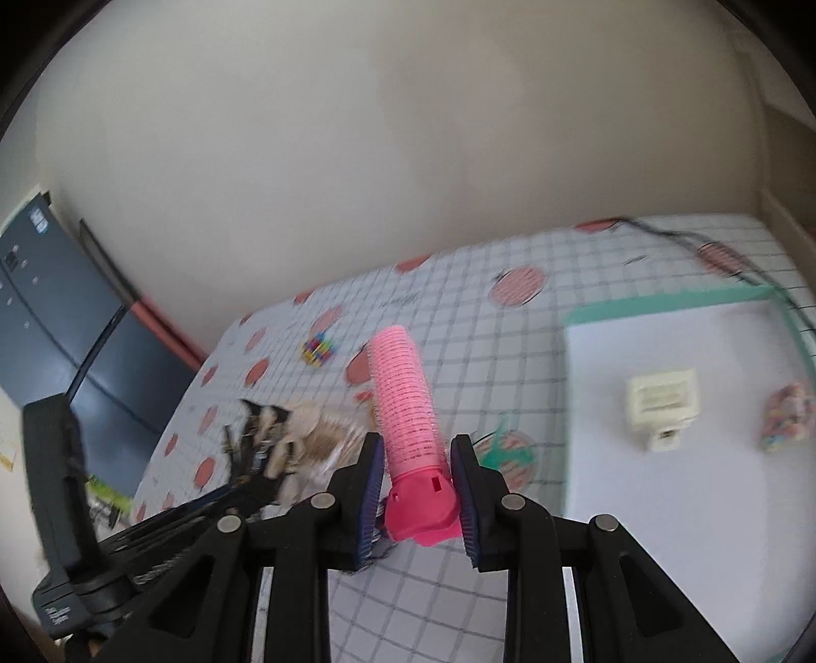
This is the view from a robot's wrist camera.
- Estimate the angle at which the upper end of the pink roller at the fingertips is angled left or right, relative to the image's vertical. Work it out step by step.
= Ends: upper (388, 327); lower (431, 545)
Result: left by 11°
